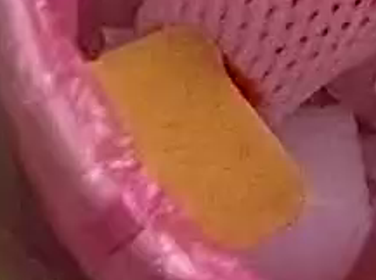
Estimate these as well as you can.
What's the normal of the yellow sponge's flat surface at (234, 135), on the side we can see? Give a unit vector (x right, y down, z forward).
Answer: (0.14, -0.22, -0.97)
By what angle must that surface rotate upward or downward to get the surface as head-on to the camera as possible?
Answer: Turn it down by 14°.
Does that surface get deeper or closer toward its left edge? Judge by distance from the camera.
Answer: Closer.
